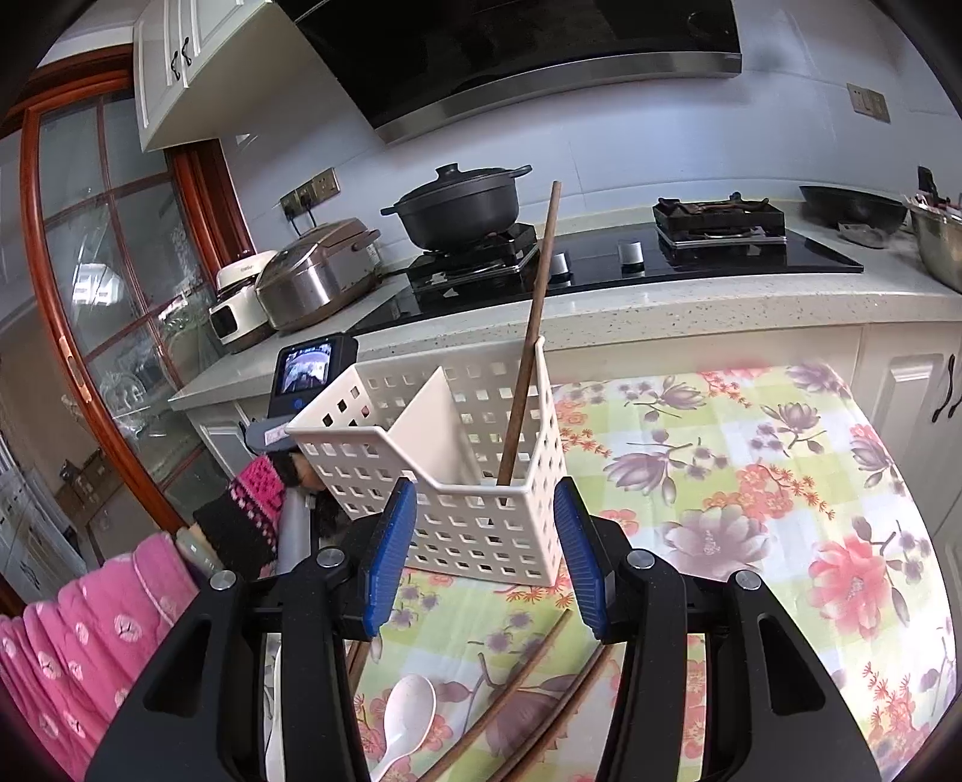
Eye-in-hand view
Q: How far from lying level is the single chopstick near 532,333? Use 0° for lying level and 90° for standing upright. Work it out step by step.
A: Ends: upper 557,181; lower 503,486
Axis, lower to upper (right, down, forward): [0.16, -0.97, -0.17]
Up: [-0.28, -0.84, -0.47]
Result: 58°
